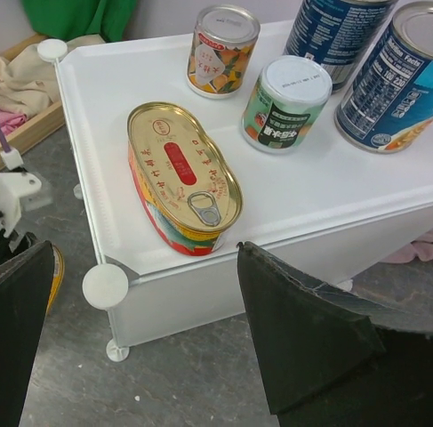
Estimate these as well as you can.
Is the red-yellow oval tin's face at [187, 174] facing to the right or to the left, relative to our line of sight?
Right.
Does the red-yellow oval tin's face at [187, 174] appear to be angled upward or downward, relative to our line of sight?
Up.
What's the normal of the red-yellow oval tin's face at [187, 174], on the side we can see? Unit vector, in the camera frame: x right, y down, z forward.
(0.21, -0.56, -0.80)
